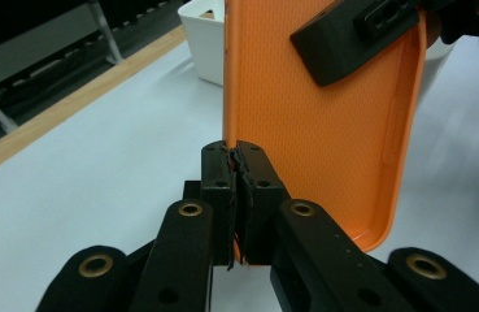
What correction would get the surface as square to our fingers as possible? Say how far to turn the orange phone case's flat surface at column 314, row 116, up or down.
Turn it 9° down.

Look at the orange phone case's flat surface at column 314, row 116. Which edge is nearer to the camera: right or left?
Left.

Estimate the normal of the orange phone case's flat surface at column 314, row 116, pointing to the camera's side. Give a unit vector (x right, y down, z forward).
x=0.17, y=0.15, z=-0.97

